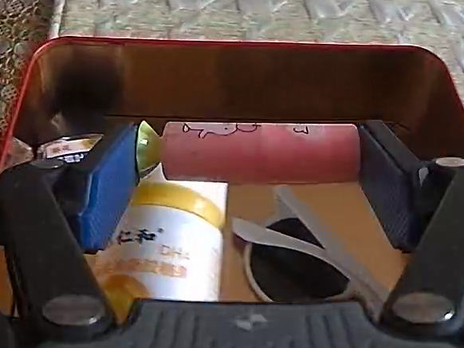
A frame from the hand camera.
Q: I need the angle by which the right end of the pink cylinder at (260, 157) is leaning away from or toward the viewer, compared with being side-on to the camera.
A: Toward by 4°.
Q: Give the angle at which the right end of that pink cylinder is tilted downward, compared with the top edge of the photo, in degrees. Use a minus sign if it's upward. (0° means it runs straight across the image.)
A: 3
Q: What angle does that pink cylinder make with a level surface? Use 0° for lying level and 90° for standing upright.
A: 7°.
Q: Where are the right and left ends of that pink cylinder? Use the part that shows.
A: (358, 161) and (161, 150)
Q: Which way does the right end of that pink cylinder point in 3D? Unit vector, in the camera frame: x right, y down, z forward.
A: x=0.99, y=0.07, z=-0.11
